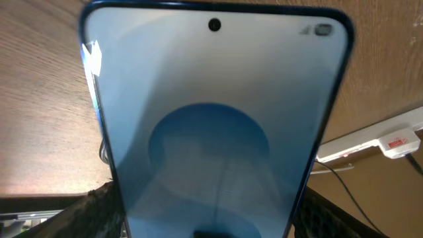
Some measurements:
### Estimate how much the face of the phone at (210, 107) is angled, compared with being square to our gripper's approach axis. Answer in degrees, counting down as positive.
3

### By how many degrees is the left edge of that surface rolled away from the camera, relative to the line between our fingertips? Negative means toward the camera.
2

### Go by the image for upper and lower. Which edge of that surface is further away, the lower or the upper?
Lower

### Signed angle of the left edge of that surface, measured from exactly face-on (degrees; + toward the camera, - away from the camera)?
-3

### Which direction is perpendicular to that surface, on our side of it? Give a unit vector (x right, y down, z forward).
(-0.05, 0.48, -0.88)

